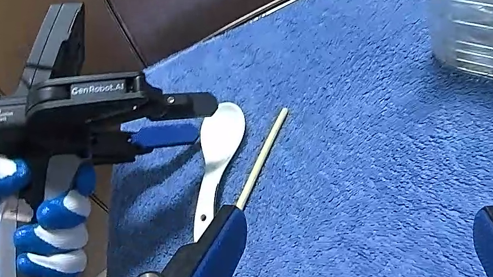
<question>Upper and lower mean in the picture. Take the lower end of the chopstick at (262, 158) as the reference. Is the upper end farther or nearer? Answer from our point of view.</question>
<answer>Farther</answer>
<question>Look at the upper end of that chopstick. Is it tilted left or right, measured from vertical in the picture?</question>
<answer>Right</answer>
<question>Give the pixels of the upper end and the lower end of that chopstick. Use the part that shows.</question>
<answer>(286, 107) and (239, 208)</answer>
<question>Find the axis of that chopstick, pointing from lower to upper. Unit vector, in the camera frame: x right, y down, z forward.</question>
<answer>x=0.40, y=-0.76, z=0.52</answer>
